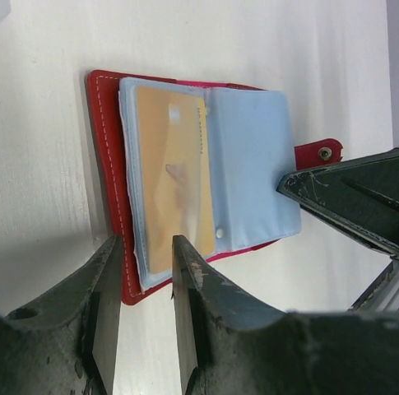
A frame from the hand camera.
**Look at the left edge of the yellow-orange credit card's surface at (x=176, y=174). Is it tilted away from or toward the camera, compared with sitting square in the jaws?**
Toward the camera.

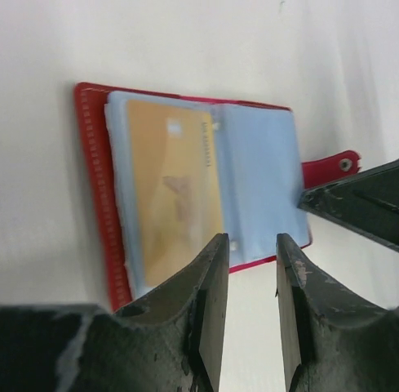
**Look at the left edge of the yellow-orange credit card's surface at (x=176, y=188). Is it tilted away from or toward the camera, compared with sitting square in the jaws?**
Toward the camera.

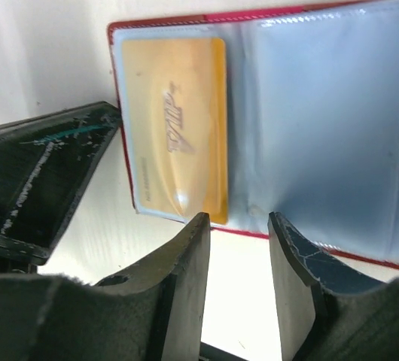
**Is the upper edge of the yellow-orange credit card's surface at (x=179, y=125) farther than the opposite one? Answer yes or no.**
No.

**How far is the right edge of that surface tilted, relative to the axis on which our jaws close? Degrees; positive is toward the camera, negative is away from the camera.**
26

